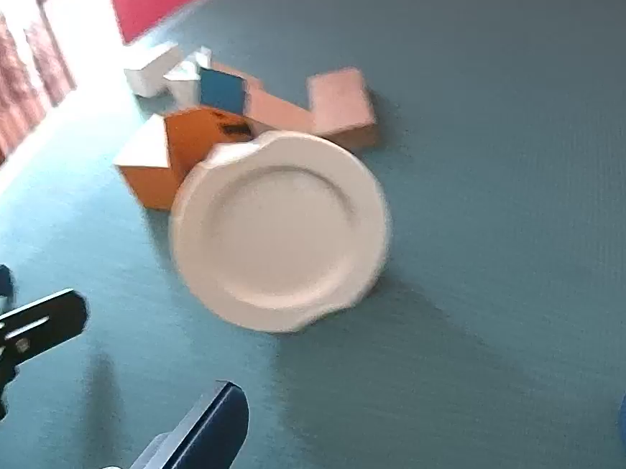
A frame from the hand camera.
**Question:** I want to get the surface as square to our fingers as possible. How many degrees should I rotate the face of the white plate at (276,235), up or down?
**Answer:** Turn it 6 deg up.

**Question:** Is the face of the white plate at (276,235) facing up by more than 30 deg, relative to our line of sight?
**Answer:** No.

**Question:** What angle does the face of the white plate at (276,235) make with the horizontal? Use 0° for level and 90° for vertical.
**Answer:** 63 deg.

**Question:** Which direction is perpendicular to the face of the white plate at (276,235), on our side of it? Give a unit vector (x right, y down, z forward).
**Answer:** x=0.04, y=0.30, z=-0.95

